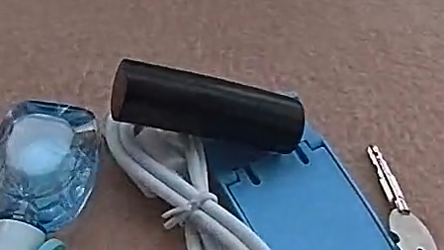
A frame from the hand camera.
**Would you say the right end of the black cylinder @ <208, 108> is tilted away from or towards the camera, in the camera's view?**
Away from the camera.

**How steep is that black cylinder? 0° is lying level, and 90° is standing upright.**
19°.

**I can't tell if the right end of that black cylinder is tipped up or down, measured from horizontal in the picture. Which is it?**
Down.

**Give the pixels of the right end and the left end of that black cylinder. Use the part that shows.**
<303, 131> and <112, 88>

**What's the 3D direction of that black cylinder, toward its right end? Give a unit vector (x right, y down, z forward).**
x=0.91, y=0.20, z=0.36

